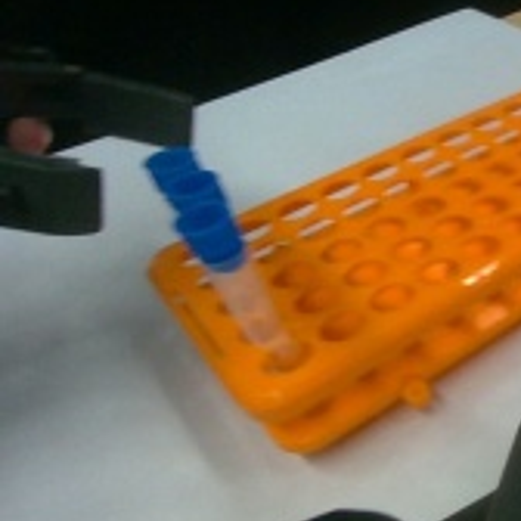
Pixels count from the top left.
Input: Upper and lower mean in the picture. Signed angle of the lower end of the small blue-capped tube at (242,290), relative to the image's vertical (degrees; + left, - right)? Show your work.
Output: Ends: lower (288,368); upper (193,207)
Result: -31
